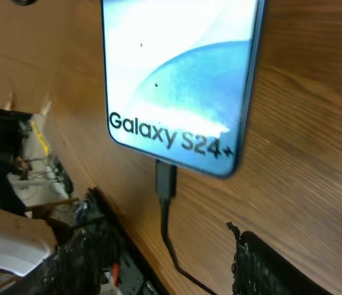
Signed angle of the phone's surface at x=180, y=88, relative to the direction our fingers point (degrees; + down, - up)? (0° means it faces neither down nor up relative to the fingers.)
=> -6
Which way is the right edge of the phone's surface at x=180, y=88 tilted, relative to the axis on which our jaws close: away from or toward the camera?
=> Toward the camera
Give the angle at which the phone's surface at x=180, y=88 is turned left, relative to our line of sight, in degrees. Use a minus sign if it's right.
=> 31
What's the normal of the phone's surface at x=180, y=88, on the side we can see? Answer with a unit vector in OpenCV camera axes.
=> [-0.54, 0.27, -0.80]
